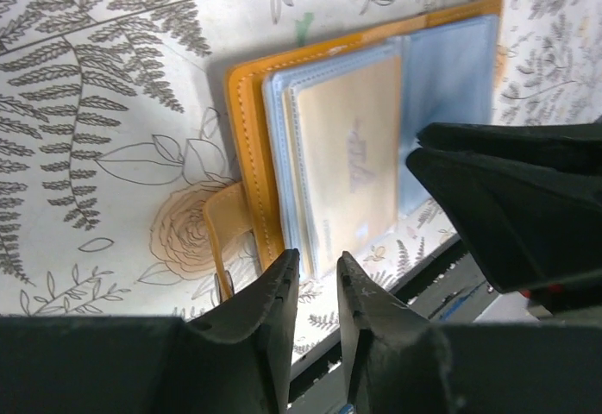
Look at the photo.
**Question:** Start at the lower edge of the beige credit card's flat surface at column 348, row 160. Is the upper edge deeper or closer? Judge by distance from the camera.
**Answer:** Closer.

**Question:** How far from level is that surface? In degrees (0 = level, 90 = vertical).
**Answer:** 3°.

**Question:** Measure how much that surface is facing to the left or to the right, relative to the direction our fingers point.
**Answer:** 43° right.

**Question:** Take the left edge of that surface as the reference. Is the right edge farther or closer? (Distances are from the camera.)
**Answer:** Farther.

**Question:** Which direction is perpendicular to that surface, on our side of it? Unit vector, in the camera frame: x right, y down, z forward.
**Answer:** [0.62, 0.37, -0.69]

